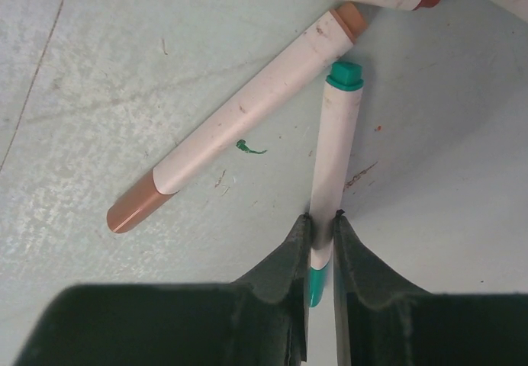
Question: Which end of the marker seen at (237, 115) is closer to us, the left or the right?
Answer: Right

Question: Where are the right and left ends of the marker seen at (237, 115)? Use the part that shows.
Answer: (359, 12) and (108, 227)

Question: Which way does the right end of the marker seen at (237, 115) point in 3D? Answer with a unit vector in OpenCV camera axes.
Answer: x=0.72, y=-0.54, z=-0.44

